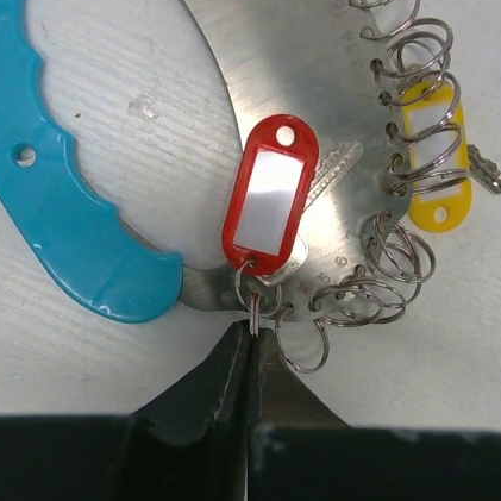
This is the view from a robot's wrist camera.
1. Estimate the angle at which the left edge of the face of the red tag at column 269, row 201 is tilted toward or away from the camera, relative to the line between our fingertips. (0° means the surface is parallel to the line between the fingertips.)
toward by 5 degrees
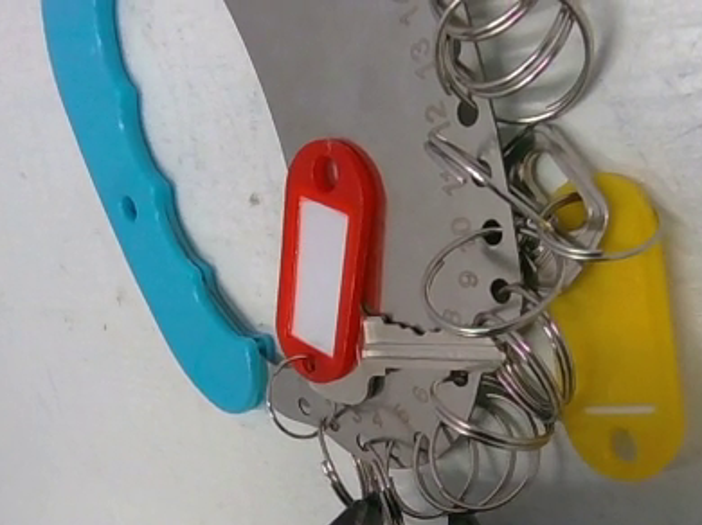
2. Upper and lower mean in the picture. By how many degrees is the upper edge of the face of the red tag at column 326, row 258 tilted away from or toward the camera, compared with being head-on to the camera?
toward by 7 degrees
